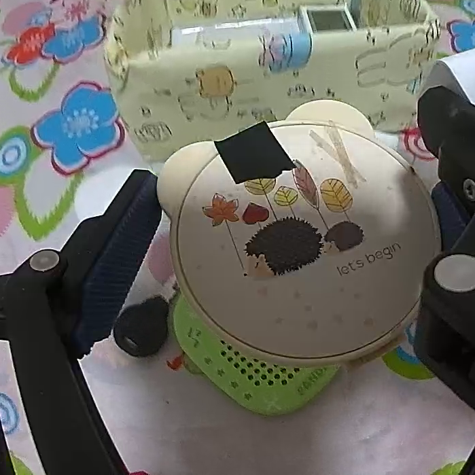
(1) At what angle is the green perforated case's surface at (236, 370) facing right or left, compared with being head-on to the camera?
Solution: 7 deg left
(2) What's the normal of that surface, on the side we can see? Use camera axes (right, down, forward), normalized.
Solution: [-0.11, -0.43, -0.90]
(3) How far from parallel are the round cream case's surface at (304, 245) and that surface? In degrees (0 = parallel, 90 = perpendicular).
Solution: 6 deg
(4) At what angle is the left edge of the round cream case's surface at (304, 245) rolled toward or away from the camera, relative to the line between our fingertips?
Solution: 1 deg toward the camera
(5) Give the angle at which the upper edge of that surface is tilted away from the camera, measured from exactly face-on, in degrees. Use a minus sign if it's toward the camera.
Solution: 18
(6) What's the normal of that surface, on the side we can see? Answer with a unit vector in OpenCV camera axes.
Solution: [-0.08, -0.33, -0.94]
